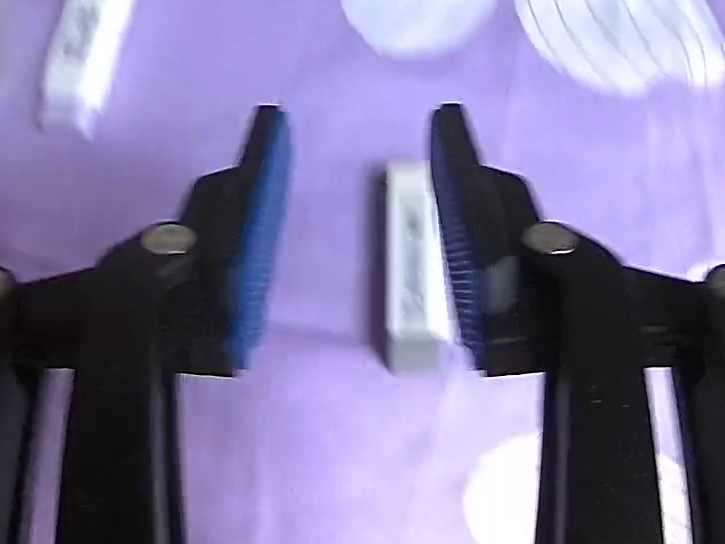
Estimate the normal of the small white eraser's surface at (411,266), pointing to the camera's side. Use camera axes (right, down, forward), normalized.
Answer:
x=-0.13, y=-0.25, z=-0.96
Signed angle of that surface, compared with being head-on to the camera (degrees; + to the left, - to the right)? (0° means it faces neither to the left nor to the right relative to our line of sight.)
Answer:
3
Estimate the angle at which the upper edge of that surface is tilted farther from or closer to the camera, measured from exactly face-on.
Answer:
farther by 15°
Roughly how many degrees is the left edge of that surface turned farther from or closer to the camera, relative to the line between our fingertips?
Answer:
farther by 7°
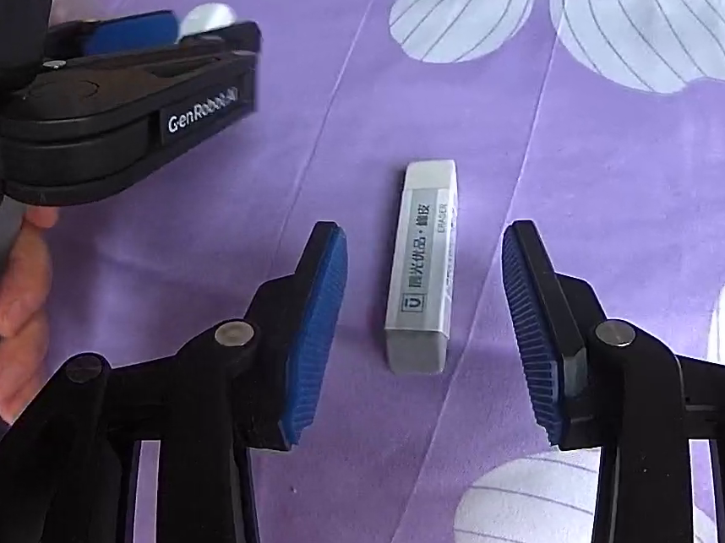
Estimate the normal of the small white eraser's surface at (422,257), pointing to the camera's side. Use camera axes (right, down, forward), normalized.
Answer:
x=-0.33, y=-0.36, z=-0.87
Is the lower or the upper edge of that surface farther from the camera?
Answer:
upper
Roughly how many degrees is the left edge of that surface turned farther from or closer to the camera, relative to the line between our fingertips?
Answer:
farther by 14°
